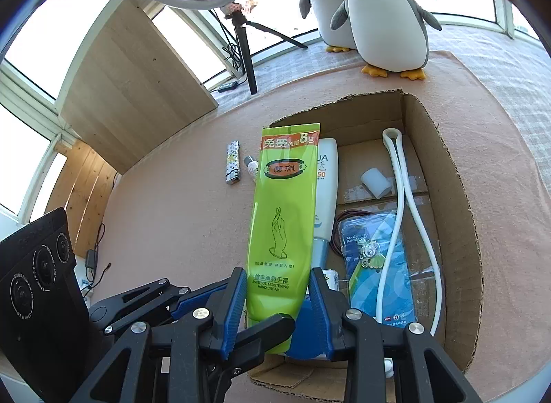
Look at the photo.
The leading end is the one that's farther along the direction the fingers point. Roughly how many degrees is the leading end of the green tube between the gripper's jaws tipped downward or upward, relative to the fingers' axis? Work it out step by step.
Ends: upper (290, 120); lower (273, 329)
Axis, lower to upper (right, down, forward): (0.09, -0.93, 0.35)
Fingers: (0.00, -0.18, 0.98)
Result: Up by 59°.
